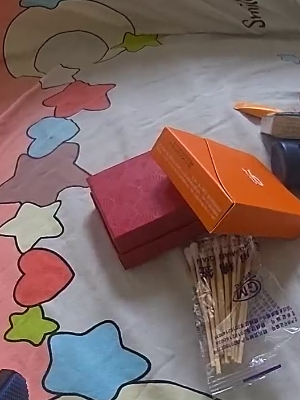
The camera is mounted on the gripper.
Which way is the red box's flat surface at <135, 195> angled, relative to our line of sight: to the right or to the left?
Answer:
left
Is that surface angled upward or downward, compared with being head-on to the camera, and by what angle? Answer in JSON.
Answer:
{"direction": "up", "degrees": 40}
